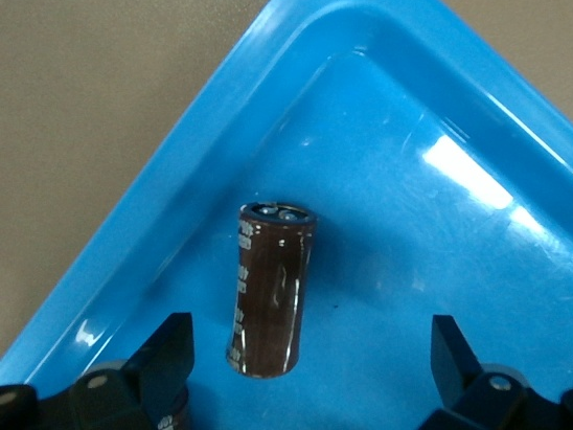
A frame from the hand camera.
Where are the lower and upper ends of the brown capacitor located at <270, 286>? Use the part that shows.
<262, 378> and <278, 202>
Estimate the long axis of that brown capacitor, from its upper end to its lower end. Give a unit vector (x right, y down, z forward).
x=-0.09, y=0.96, z=0.27
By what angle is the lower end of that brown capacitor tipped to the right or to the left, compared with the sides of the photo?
5 degrees left.
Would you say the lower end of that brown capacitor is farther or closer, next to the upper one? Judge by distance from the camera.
Farther.
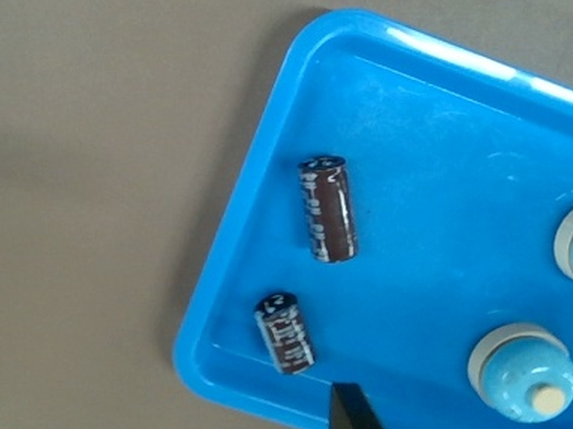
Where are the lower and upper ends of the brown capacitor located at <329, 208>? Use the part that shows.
<336, 261> and <321, 156>
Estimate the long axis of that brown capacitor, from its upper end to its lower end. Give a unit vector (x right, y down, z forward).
x=0.15, y=0.93, z=0.33
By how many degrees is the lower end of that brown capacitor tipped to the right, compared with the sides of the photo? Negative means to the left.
8
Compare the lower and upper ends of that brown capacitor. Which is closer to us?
Upper.
